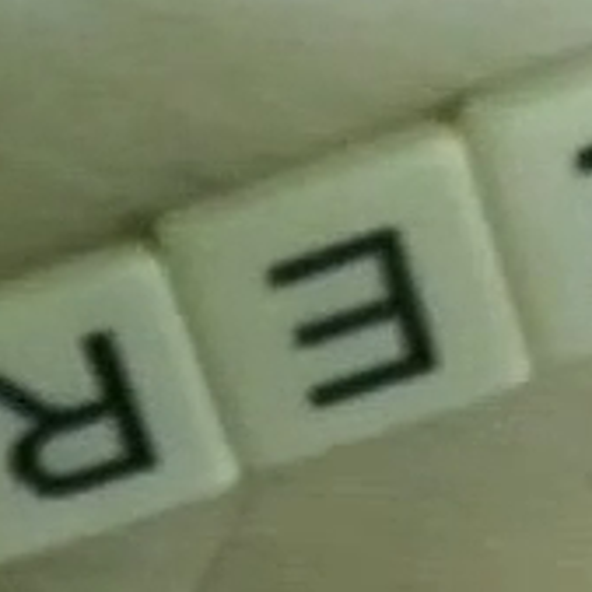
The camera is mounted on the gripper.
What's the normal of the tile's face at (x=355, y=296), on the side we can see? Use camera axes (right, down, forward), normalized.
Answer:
[0.26, 0.47, -0.84]
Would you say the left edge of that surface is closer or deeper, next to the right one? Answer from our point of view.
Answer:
closer
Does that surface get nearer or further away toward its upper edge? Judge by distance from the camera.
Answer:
nearer
